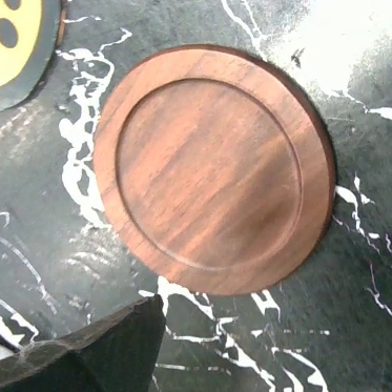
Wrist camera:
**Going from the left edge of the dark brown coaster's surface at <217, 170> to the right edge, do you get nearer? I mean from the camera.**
Yes

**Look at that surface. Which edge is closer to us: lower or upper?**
Upper

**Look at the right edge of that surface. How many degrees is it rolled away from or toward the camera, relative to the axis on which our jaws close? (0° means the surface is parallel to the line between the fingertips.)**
11 degrees toward

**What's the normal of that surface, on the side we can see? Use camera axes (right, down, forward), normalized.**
x=-0.40, y=0.27, z=-0.88

